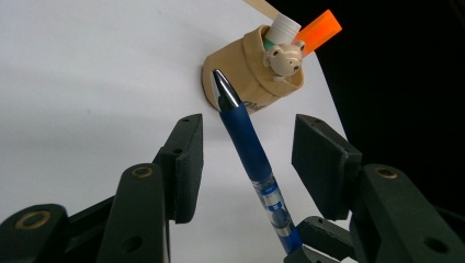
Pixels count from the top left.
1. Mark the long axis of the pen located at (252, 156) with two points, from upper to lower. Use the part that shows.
(215, 70) and (294, 251)
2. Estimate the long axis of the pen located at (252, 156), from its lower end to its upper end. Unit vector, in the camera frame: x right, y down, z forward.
[-0.39, -0.88, -0.28]
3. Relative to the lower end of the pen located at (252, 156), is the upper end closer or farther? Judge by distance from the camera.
Closer
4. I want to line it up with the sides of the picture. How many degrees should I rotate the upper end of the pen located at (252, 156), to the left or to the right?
Turn it 24° right
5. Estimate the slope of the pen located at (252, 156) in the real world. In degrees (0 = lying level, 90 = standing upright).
11°
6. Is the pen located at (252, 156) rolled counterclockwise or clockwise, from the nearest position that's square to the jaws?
CCW
